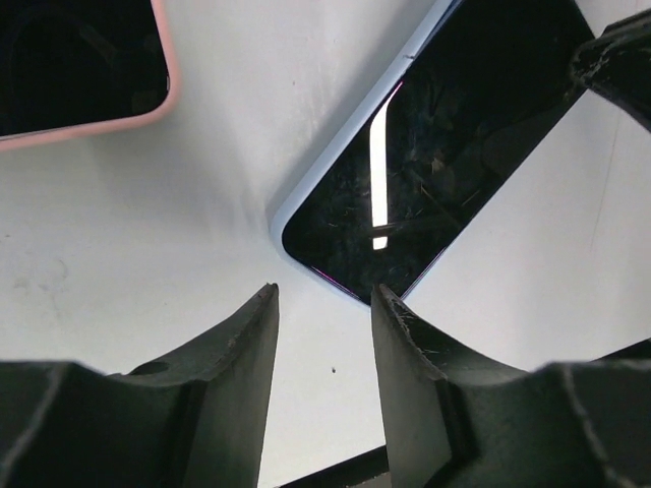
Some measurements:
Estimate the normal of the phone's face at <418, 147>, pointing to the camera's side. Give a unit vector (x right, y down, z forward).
[0.30, 0.36, -0.88]
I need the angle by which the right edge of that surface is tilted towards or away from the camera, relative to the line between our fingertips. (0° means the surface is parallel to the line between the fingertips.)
away by 18 degrees
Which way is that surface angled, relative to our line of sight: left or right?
right
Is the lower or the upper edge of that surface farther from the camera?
lower
